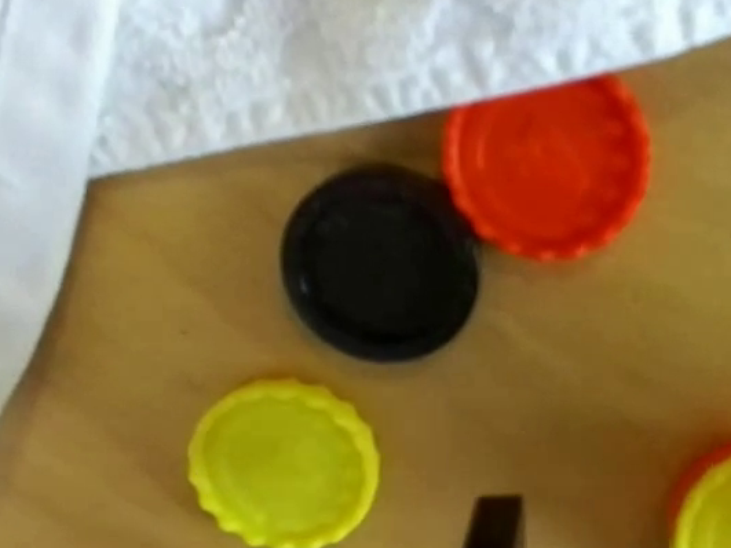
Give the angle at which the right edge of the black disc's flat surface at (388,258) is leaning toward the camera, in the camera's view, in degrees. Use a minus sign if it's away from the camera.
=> 13
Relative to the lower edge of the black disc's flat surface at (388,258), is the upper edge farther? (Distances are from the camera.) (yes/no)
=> No.
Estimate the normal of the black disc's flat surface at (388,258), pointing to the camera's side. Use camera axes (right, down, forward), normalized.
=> [-0.24, 0.28, -0.93]
